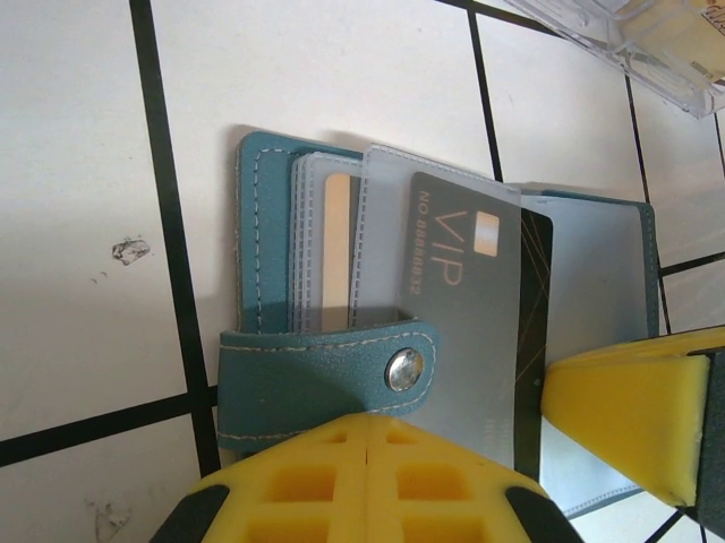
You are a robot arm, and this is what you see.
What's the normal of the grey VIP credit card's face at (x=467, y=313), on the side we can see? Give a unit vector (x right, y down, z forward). (0.53, -0.08, -0.84)
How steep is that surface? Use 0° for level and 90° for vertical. 2 degrees
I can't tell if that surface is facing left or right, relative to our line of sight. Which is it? Right
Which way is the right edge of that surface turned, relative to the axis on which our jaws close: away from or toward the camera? Away
